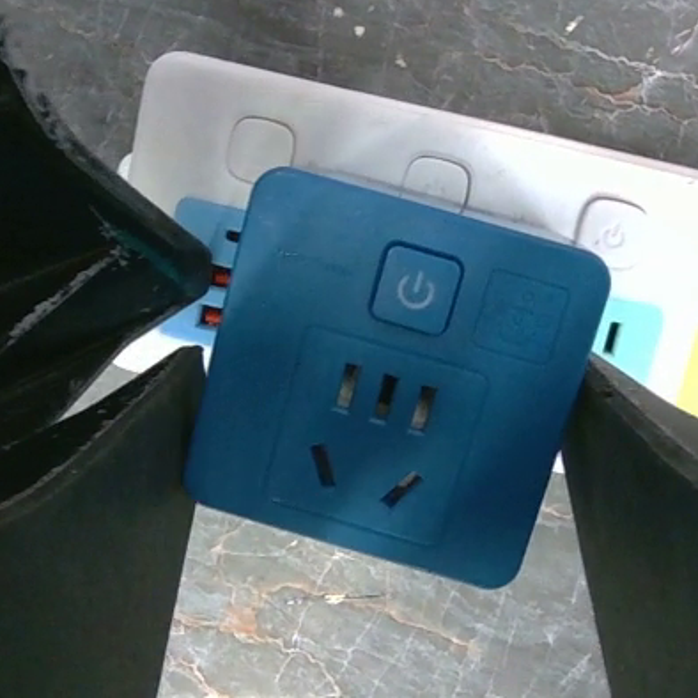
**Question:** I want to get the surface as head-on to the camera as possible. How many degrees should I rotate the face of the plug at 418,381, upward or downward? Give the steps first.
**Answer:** Normal (right, down, forward): [-0.09, 0.18, -0.98]
Result: turn it upward by 13°

